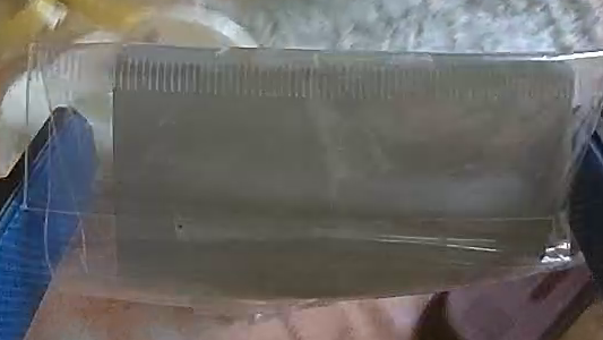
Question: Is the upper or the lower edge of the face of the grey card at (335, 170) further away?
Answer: The lower edge.

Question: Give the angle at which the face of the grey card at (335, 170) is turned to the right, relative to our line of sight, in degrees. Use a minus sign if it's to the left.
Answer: 9

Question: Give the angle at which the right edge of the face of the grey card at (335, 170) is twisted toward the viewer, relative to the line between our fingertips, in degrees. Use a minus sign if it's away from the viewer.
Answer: -6

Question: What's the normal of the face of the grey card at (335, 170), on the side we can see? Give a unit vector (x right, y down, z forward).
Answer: x=0.10, y=0.23, z=-0.97

